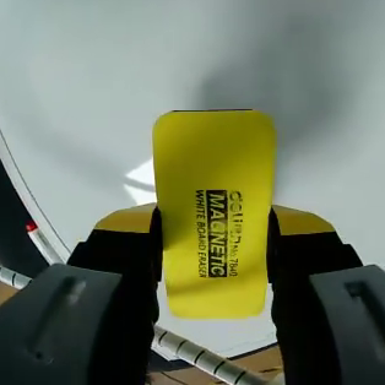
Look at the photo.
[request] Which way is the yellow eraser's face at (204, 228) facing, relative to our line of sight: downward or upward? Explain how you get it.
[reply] Normal (right, down, forward): x=-0.09, y=0.30, z=-0.95
Result: downward
